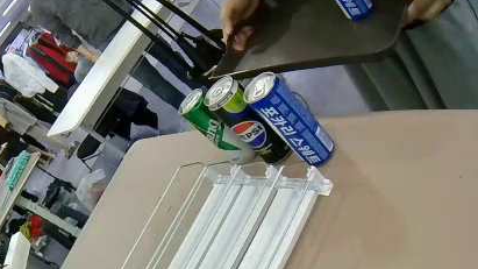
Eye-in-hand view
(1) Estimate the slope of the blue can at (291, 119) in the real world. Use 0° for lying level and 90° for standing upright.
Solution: 85 deg
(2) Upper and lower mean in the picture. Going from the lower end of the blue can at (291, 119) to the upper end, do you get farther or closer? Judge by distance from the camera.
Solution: closer
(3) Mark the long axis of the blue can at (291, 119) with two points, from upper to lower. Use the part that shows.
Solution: (253, 78) and (327, 161)
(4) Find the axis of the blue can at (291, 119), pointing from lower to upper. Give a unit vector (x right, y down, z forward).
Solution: (-0.65, -0.64, -0.40)
